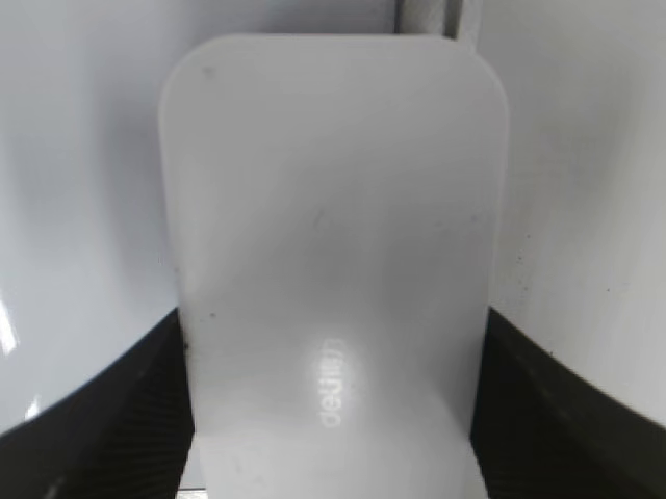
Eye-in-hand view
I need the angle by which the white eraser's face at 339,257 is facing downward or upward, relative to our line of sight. Downward by 24°
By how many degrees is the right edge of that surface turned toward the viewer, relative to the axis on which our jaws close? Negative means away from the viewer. 2
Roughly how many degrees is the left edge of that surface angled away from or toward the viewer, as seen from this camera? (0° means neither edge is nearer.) Toward the viewer by 1°
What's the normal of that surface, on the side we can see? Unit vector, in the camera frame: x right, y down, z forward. (0.00, 0.39, -0.92)
